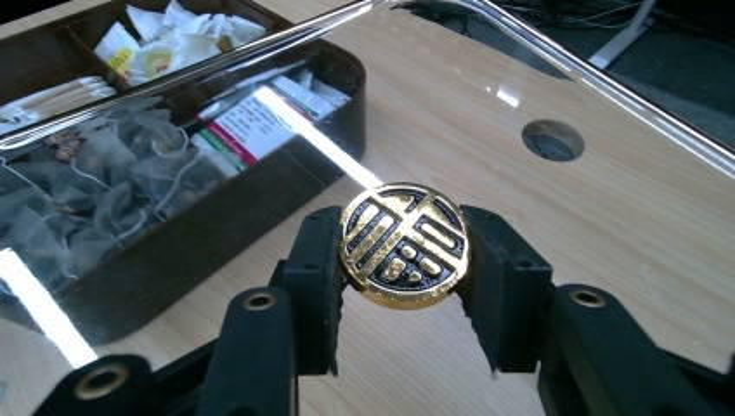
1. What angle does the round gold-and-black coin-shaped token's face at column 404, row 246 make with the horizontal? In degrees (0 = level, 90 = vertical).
4 degrees.
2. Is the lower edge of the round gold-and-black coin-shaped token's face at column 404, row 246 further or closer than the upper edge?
Closer.
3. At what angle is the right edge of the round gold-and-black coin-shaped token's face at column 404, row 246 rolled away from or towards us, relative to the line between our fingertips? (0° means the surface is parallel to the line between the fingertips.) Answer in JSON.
{"direction": "towards", "degrees": 5}
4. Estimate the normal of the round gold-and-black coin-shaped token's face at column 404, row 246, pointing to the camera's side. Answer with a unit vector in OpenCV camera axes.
x=-0.07, y=-0.56, z=-0.83
